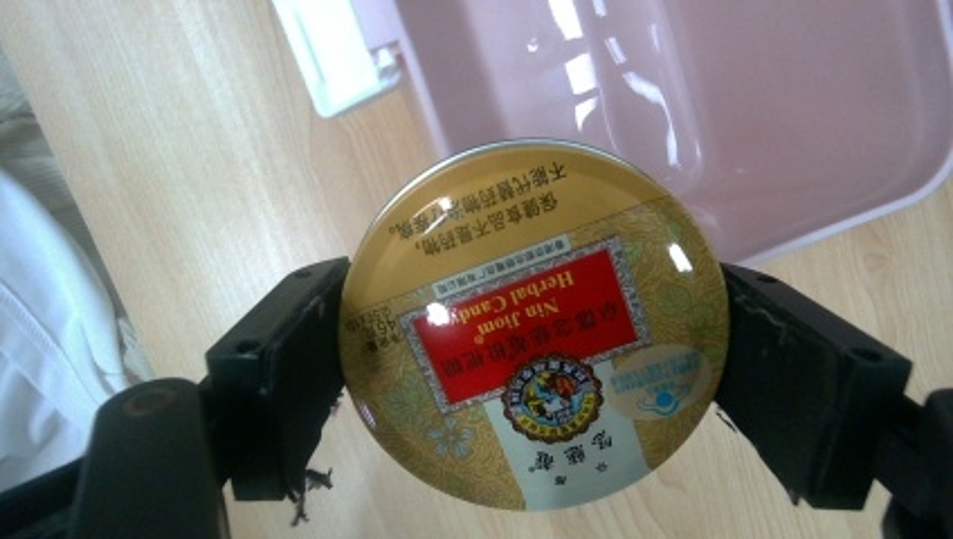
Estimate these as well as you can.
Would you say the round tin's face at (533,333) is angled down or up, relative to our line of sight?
down
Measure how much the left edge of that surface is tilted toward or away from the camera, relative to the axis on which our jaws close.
away by 1 deg
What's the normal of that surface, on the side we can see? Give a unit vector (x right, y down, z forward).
[-0.02, 0.18, -0.98]
